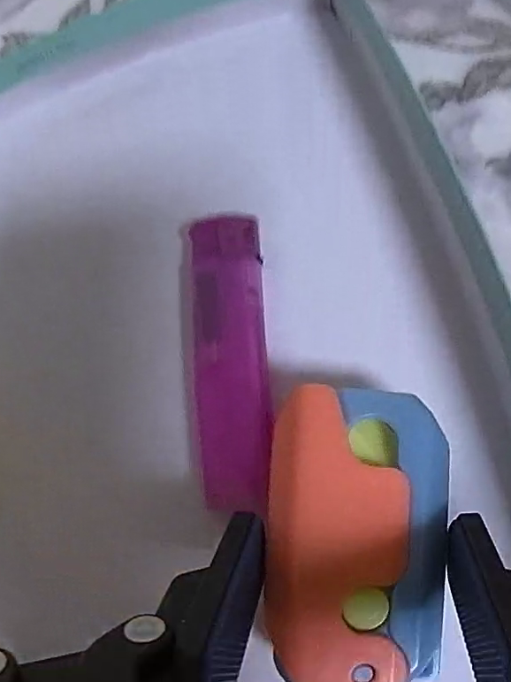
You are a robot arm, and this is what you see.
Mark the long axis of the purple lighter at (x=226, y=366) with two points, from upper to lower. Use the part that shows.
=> (x=220, y=215) and (x=239, y=517)
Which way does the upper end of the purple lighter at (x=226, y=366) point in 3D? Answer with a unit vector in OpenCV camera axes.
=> x=-0.07, y=-0.95, z=0.30
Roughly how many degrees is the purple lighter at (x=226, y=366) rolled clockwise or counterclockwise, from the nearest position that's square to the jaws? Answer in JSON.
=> {"direction": "counterclockwise", "degrees": 7}
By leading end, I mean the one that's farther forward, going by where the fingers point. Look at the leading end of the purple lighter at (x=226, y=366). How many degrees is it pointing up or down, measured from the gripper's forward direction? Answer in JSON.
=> {"direction": "up", "degrees": 63}
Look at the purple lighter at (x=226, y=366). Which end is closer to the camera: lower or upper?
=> the lower end
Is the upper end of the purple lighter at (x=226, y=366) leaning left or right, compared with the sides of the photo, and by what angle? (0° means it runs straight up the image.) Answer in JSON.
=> {"direction": "left", "degrees": 4}
